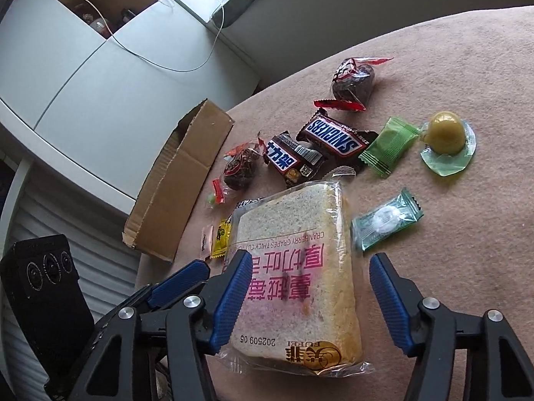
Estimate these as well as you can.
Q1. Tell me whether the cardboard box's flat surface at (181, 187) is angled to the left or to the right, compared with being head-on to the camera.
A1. right

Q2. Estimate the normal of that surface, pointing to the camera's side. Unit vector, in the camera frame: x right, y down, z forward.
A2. x=0.69, y=0.02, z=-0.72

